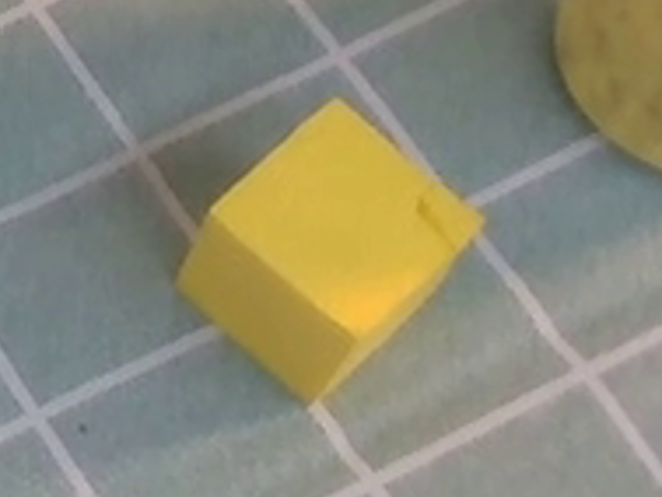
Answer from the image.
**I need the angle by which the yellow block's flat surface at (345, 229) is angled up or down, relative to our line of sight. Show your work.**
Normal (right, down, forward): x=0.24, y=-0.39, z=-0.89
Result: up by 24 degrees

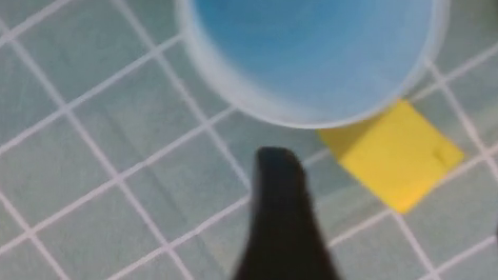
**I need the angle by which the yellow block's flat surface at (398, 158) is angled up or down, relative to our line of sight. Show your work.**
Normal (right, down, forward): x=0.16, y=0.35, z=-0.92
Result: down by 23 degrees

